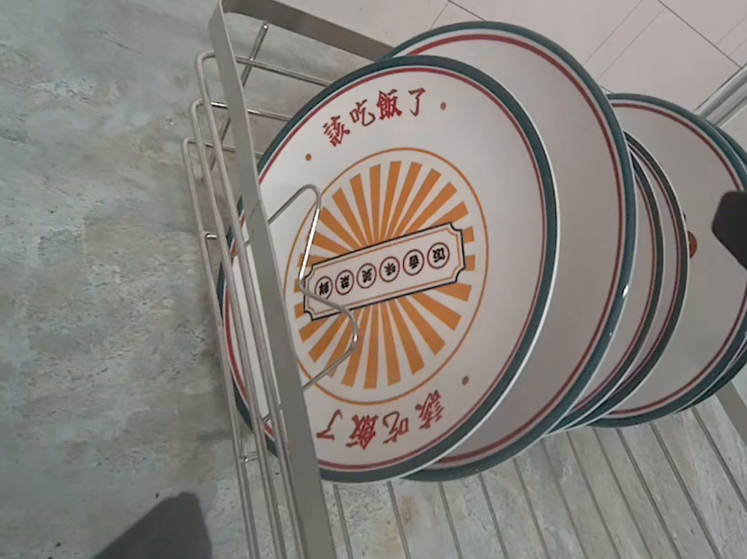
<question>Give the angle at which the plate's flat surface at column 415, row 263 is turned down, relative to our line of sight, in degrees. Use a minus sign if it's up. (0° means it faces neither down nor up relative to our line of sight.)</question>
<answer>-15</answer>
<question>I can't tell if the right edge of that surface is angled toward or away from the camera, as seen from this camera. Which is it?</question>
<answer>toward the camera</answer>
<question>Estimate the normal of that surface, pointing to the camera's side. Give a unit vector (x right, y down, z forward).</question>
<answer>x=-0.59, y=-0.20, z=-0.78</answer>
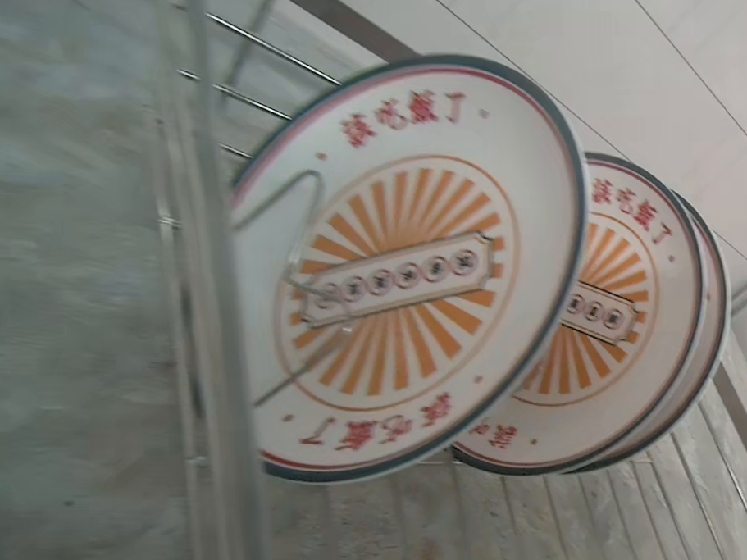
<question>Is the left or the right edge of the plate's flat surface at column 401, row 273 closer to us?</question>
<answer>the right edge</answer>
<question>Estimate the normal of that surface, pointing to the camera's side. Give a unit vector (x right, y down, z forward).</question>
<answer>x=-0.63, y=-0.42, z=-0.65</answer>
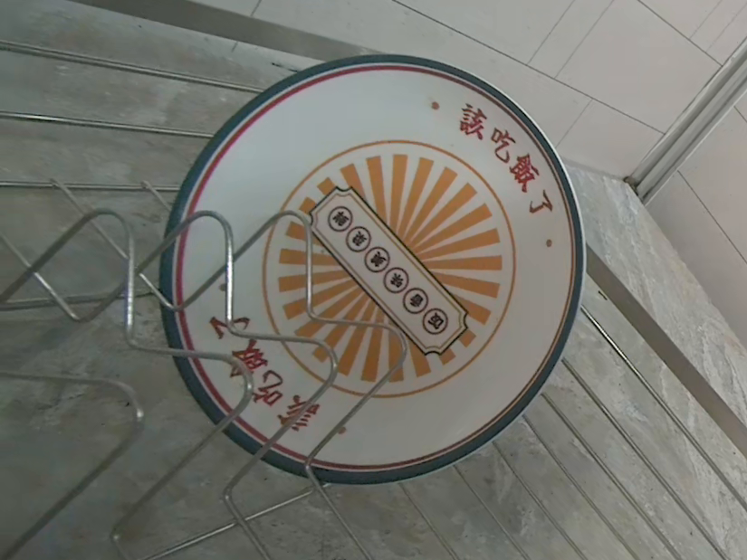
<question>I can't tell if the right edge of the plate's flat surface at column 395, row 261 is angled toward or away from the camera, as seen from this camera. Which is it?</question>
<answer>toward the camera</answer>
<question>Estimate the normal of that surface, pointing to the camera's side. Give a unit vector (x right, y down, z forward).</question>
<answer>x=-0.55, y=-0.10, z=-0.83</answer>
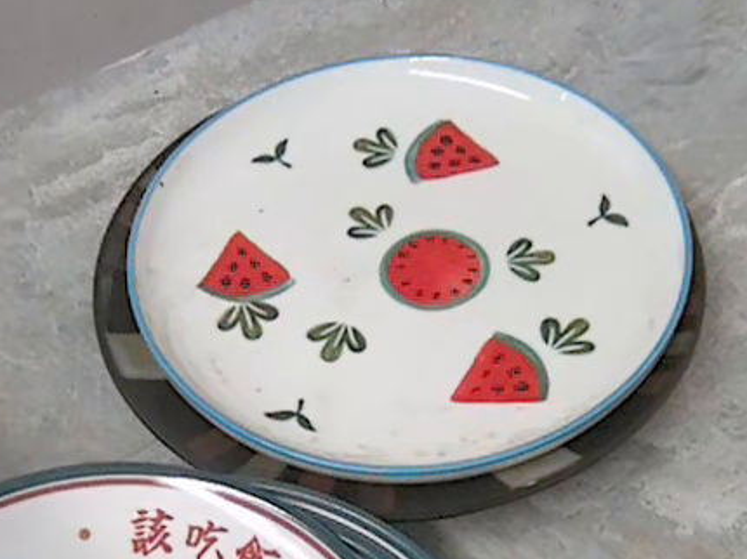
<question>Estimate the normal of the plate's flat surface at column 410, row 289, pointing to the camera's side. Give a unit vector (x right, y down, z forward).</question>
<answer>x=-0.04, y=-0.72, z=-0.69</answer>
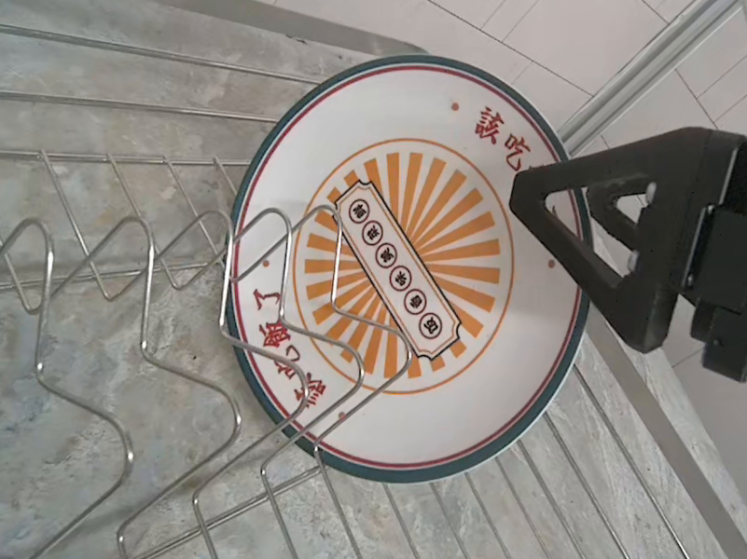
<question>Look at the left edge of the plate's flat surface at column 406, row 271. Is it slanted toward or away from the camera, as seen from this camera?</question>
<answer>away from the camera</answer>
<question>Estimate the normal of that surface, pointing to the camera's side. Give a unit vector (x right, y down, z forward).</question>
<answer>x=-0.43, y=-0.05, z=-0.90</answer>
